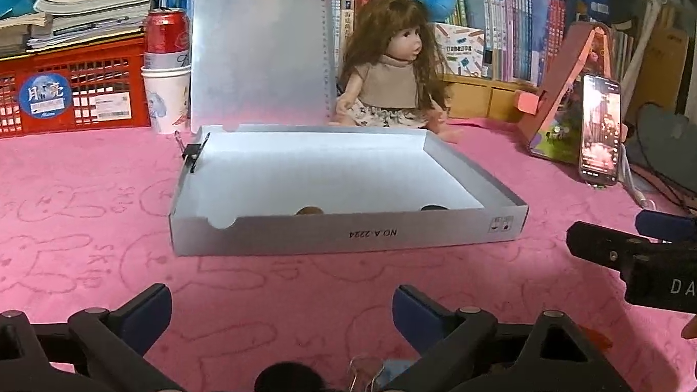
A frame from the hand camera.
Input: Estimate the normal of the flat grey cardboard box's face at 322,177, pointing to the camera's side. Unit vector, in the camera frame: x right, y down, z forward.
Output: (0.12, -0.88, -0.46)
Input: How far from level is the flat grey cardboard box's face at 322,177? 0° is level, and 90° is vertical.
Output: 2 deg
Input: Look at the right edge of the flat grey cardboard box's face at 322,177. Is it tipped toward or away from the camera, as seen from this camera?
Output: Away
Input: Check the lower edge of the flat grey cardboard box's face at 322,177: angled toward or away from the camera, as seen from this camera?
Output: Toward
